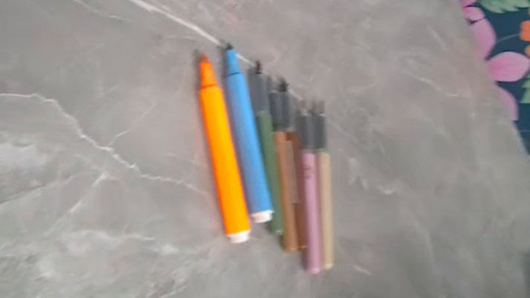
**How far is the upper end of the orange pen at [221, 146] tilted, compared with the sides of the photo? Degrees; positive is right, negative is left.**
-11

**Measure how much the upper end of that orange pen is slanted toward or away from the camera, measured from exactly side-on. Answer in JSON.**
{"direction": "away", "degrees": 10}

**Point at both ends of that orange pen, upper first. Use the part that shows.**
[203, 55] and [240, 242]

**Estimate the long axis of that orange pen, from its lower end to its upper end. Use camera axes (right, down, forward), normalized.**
x=-0.23, y=-0.96, z=0.14

